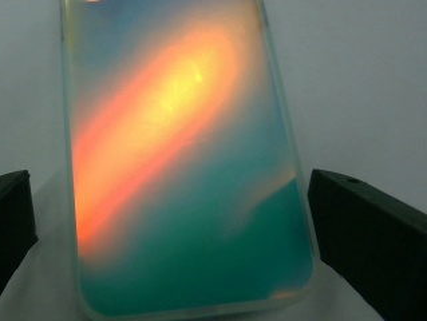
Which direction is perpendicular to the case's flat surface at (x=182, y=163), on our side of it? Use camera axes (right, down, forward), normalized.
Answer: (0.20, -0.25, -0.95)
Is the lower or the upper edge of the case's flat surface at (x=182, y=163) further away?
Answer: Upper.
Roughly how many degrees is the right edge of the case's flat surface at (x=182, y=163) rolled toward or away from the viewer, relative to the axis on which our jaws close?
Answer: 1 degree toward.
